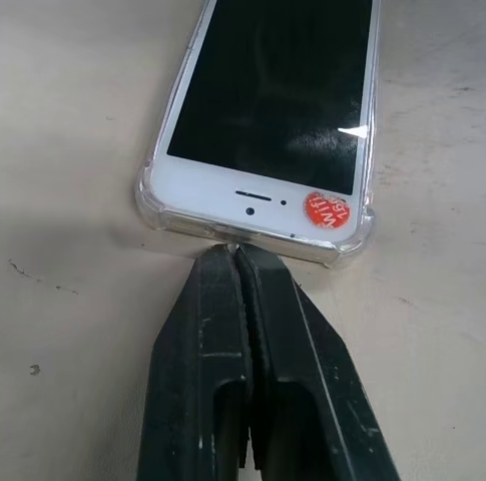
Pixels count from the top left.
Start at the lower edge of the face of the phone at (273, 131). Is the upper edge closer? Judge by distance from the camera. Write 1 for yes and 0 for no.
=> 0
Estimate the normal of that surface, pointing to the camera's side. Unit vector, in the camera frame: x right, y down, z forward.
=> [0.14, -0.39, -0.91]
